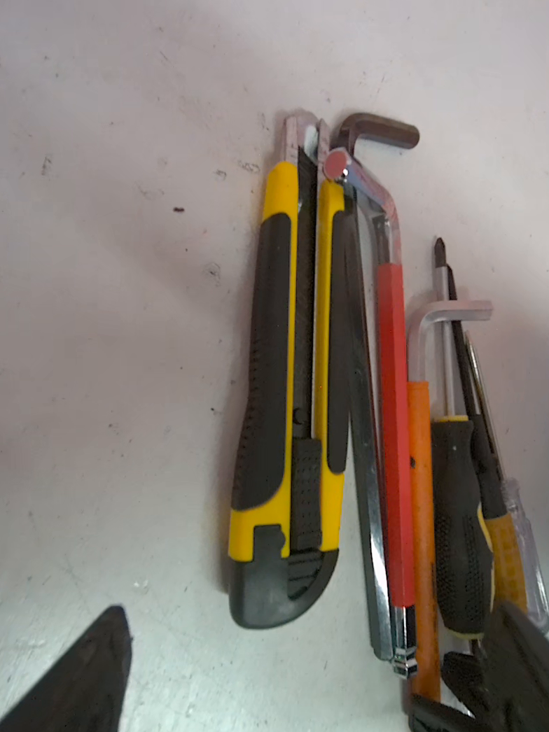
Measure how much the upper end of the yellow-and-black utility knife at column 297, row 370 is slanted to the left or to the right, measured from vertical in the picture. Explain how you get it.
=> Ends: upper column 313, row 113; lower column 281, row 630
Result: 3° right
